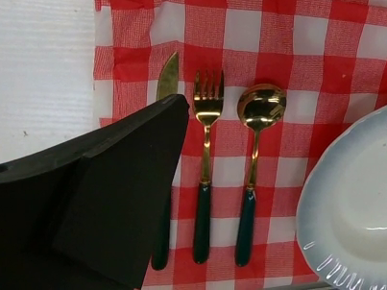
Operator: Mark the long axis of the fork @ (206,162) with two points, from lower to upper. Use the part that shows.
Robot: (201,263) and (210,71)
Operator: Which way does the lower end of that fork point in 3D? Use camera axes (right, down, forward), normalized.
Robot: [-0.01, 0.88, 0.48]
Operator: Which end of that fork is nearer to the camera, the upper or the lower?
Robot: Upper
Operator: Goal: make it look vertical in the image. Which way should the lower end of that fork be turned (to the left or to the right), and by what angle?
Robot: Turn it right by 3 degrees
